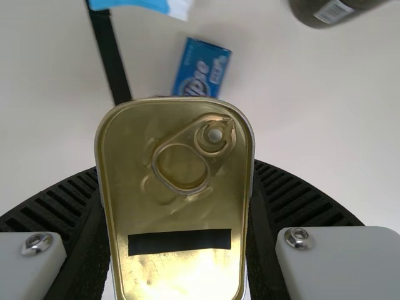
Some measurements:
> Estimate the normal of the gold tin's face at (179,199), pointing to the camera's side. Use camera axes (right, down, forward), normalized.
x=0.07, y=0.20, z=-0.98
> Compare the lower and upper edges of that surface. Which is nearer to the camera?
upper
